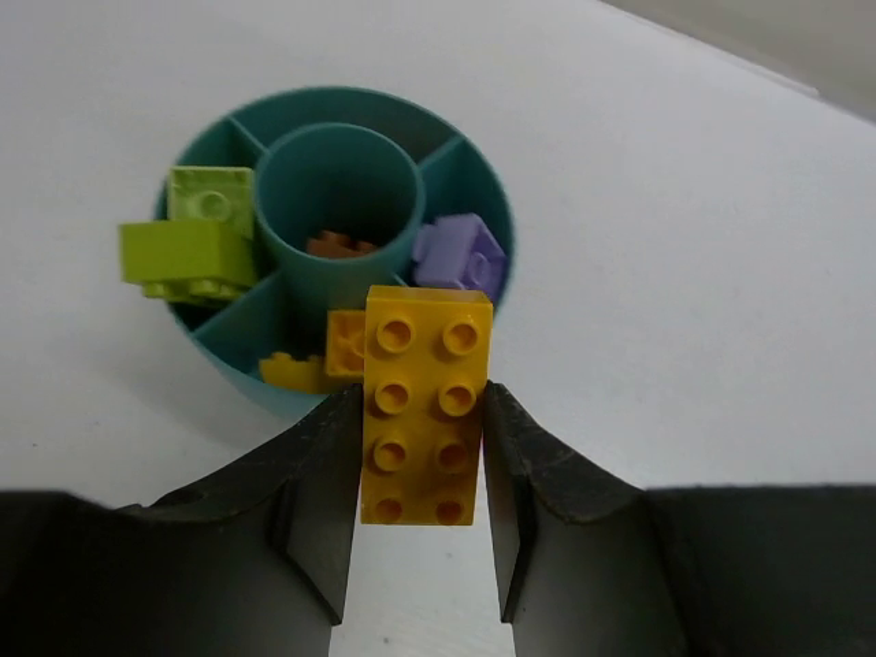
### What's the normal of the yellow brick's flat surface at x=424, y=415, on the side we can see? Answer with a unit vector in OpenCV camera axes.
(0.03, 0.15, -0.99)

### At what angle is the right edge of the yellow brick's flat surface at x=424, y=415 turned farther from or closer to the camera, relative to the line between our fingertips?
2 deg farther

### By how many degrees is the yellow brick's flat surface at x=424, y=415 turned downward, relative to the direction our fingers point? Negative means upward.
-41

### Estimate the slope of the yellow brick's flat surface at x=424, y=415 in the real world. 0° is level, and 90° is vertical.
31 deg

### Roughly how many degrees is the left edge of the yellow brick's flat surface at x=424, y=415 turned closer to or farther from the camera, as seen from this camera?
0 deg

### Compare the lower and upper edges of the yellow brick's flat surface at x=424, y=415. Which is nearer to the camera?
Upper

